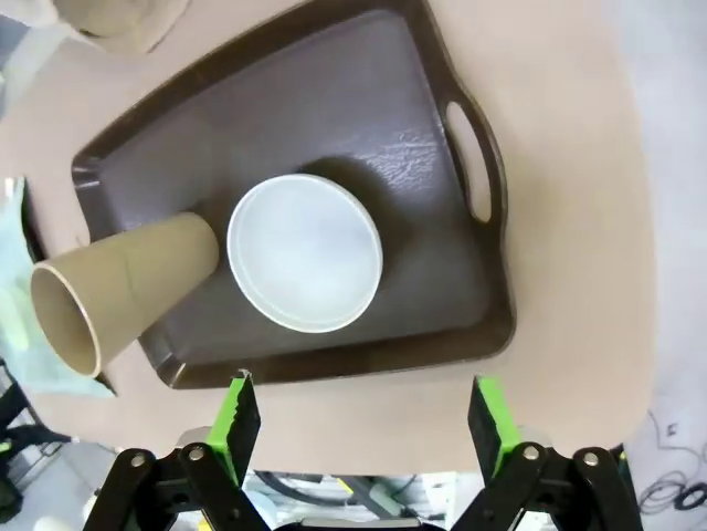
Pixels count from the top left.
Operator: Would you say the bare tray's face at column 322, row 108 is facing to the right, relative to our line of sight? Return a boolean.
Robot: false
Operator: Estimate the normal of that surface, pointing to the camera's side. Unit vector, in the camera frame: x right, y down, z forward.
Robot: [-0.29, 0.36, -0.89]
